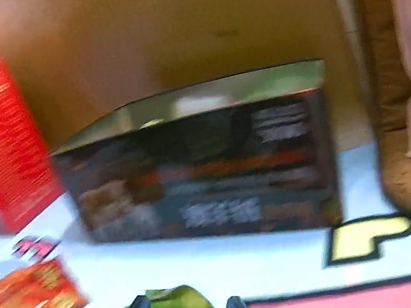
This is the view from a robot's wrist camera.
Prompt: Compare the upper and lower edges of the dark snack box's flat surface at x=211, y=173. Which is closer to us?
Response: The upper edge

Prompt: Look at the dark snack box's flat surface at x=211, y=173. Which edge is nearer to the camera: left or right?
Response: The right edge

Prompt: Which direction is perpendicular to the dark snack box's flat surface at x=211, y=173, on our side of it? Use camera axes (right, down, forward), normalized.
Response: (-0.32, 0.38, -0.87)

